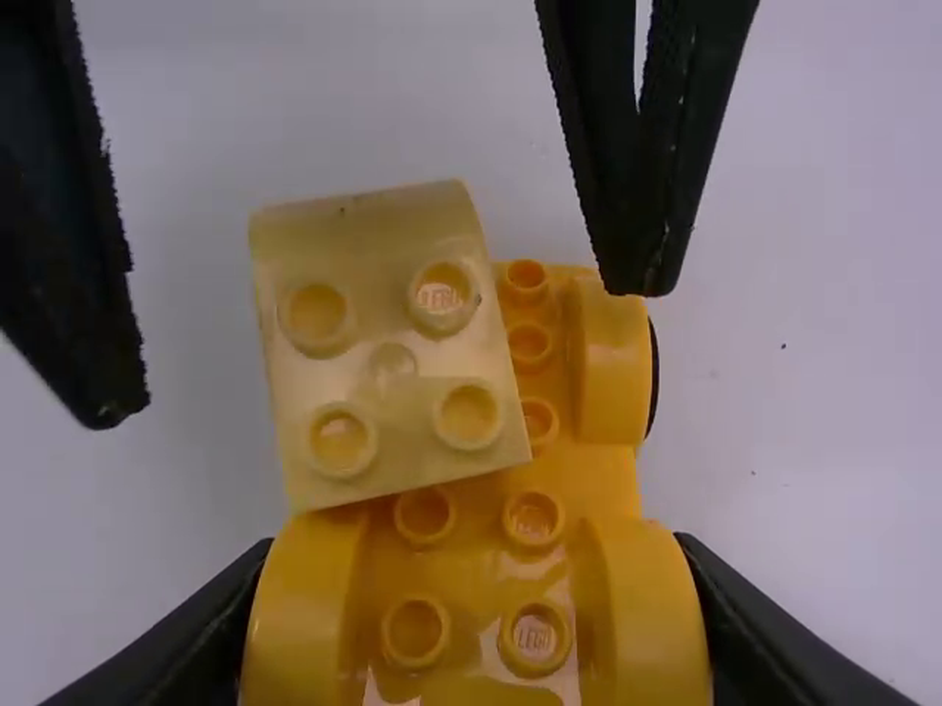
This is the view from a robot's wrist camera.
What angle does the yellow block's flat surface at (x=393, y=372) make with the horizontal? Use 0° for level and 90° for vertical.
25°
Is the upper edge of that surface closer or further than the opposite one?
further
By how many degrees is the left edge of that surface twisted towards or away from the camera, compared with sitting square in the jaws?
2° towards
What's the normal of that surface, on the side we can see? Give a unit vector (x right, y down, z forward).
[0.03, -0.18, -0.98]
